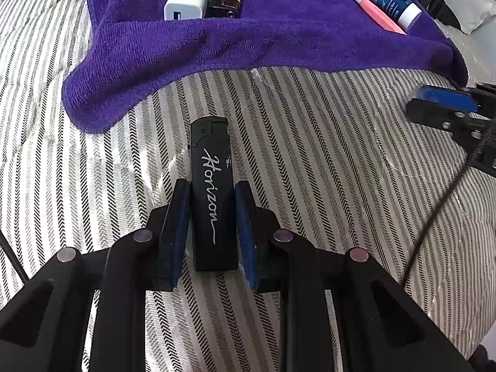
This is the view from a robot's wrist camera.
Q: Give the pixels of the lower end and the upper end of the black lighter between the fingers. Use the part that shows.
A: column 217, row 271 and column 209, row 116
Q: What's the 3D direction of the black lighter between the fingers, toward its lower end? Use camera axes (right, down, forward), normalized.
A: x=0.09, y=0.98, z=-0.15
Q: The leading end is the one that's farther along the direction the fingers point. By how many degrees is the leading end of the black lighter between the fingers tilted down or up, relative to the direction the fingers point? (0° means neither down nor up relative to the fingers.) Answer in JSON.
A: {"direction": "up", "degrees": 51}
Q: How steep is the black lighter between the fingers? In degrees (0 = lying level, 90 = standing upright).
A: 4 deg
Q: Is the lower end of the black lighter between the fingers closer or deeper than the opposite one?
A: Closer
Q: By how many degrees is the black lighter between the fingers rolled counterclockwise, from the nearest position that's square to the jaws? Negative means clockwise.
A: 4
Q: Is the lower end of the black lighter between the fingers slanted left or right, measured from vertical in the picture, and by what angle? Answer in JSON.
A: {"direction": "right", "degrees": 3}
